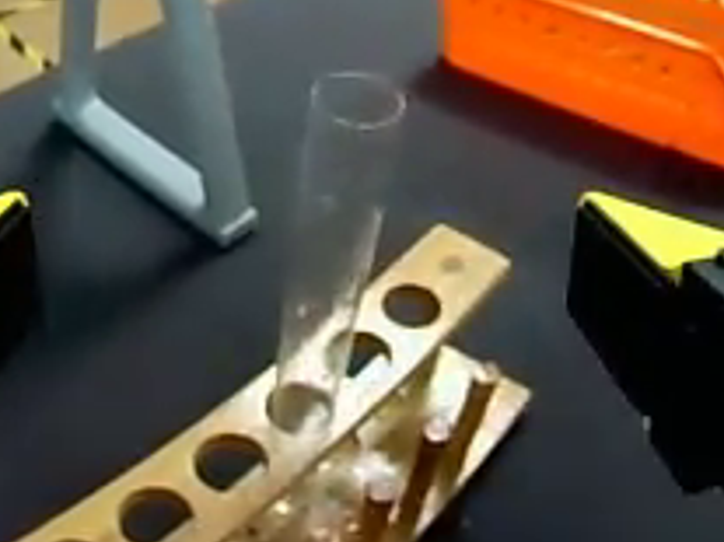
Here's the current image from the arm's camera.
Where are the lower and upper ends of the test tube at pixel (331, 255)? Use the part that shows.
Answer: (296, 433) and (363, 73)
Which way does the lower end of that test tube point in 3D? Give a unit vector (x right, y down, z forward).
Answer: (-0.14, 0.67, 0.73)
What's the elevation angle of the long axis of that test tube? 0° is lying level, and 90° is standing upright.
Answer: 86 deg.
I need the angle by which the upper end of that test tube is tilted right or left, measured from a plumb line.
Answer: Right by 4 deg.
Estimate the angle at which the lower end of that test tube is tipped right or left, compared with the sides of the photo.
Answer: Left by 11 deg.
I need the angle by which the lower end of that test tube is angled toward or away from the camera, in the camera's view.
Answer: Away by 50 deg.
